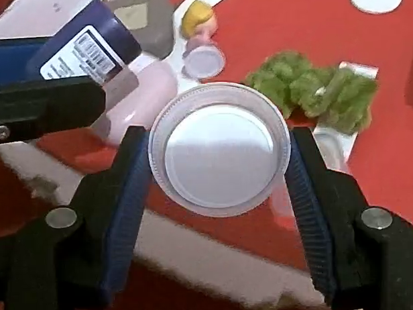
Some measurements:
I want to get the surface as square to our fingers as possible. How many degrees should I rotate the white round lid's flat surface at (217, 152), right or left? turn it right by 4 degrees
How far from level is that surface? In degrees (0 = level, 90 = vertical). 19 degrees
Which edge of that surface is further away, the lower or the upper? the upper edge
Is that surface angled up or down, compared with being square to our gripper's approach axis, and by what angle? up by 40 degrees
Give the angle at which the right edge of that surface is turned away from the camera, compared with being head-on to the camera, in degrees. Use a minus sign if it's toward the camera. -3
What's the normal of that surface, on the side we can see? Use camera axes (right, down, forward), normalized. (-0.07, -0.14, -0.99)
